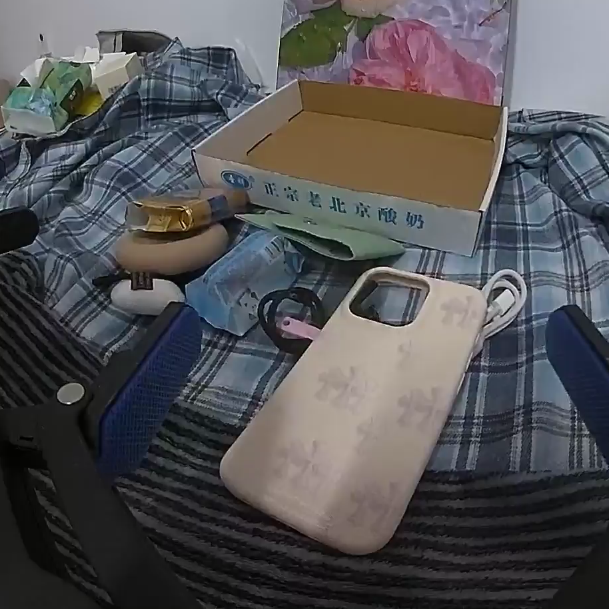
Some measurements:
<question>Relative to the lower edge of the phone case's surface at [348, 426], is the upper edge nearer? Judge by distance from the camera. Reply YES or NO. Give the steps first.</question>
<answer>Normal (right, down, forward): (-0.16, -0.70, -0.69)
Result: NO</answer>
